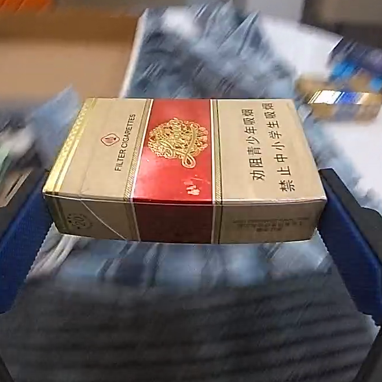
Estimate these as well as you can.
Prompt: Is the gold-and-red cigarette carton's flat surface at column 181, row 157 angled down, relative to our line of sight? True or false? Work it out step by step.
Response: Normal (right, down, forward): (-0.01, -0.65, -0.76)
Result: False

